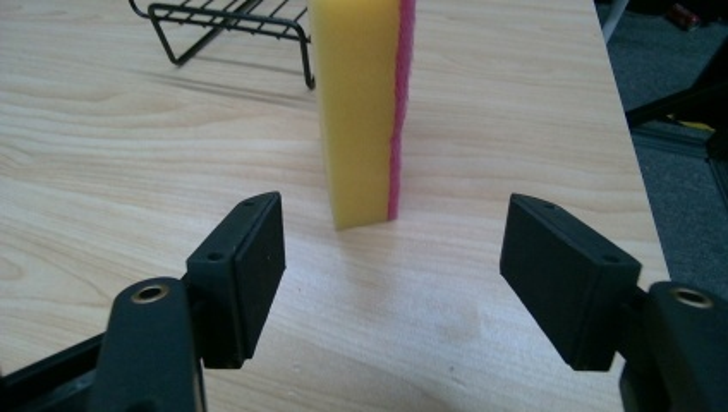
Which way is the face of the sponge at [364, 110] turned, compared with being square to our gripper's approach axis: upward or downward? Down.
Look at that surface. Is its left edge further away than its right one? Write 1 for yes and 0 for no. 0
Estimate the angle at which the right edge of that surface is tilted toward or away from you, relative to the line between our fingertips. Away by 10 deg.
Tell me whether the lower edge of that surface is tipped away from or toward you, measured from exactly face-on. Away.
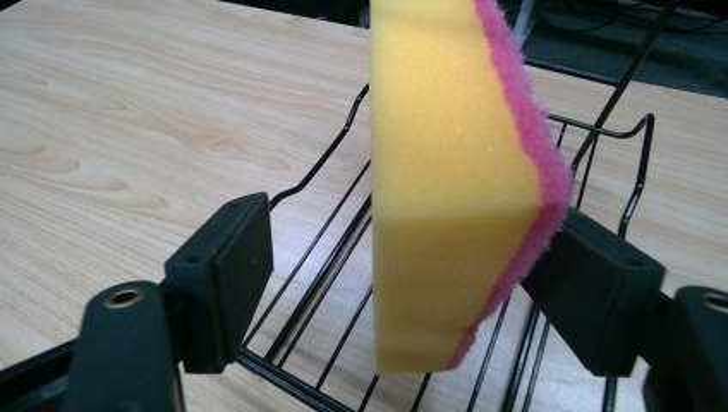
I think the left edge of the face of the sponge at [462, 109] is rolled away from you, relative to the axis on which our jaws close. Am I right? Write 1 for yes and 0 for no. 1
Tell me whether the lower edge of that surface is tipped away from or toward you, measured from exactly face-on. Toward.
